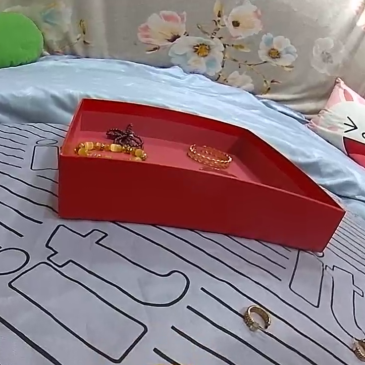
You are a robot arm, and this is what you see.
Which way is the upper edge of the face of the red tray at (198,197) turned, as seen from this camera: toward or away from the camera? toward
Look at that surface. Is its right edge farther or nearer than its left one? farther
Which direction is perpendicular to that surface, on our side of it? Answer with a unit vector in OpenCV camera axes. x=0.21, y=0.45, z=-0.87
